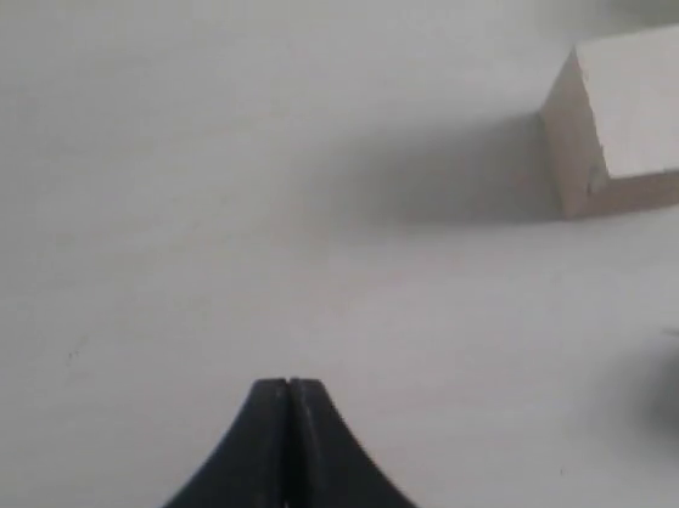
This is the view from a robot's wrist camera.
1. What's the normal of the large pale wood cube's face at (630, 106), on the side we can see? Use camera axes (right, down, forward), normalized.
x=-0.09, y=-0.26, z=-0.96
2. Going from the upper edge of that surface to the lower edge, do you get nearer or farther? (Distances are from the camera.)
Nearer
